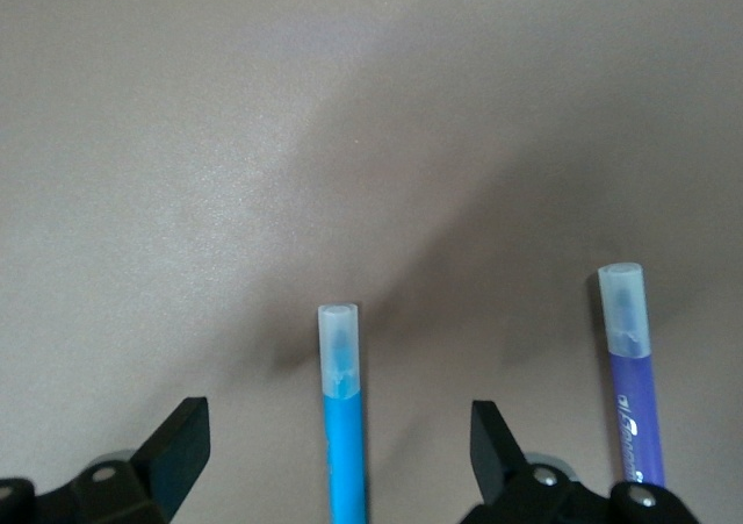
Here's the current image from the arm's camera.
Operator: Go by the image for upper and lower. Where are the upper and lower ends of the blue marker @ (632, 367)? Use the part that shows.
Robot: (619, 263) and (646, 484)
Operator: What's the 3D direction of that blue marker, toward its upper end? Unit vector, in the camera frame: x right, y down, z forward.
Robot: x=-0.22, y=-0.96, z=-0.20
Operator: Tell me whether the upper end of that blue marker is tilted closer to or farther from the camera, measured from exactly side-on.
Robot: Closer to the camera
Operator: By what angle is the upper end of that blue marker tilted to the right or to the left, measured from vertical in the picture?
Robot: To the left by 7°
